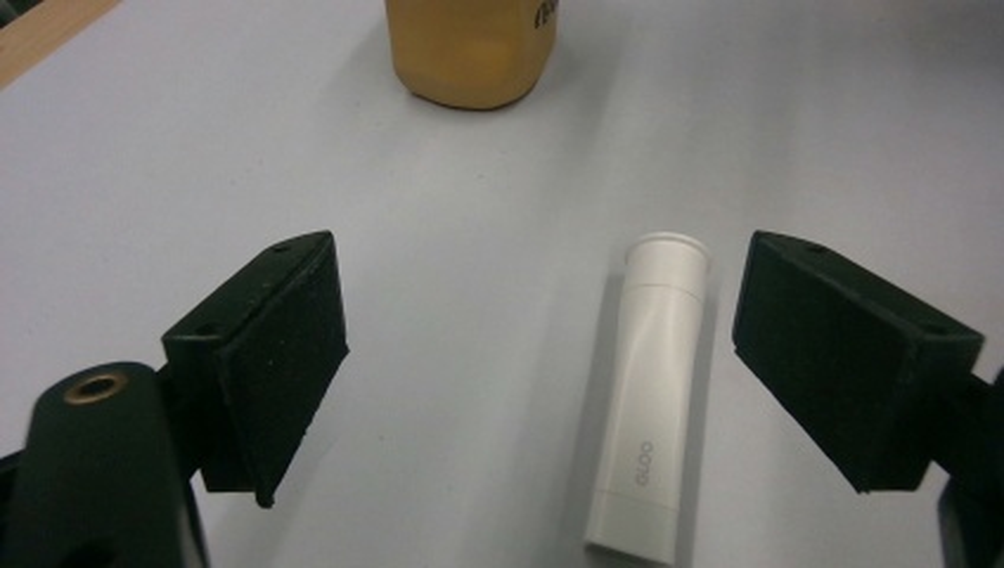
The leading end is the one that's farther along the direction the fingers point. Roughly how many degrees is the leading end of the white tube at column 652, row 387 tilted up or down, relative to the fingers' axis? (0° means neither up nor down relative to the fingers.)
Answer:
42° up
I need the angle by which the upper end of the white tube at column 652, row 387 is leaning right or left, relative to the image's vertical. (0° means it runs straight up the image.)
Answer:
8° right
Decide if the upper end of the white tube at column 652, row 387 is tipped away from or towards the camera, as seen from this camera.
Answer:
Away from the camera
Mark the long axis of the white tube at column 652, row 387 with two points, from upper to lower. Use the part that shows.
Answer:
column 672, row 234 and column 629, row 554
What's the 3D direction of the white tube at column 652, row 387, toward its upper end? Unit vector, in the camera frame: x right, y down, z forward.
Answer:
[0.27, -0.83, 0.49]
